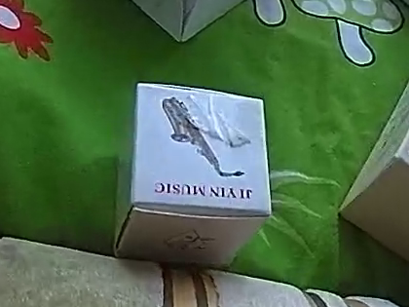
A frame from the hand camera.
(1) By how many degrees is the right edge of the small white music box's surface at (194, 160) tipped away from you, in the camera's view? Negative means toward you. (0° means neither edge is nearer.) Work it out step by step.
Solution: Normal (right, down, forward): (0.24, -0.44, -0.86)
Result: 14
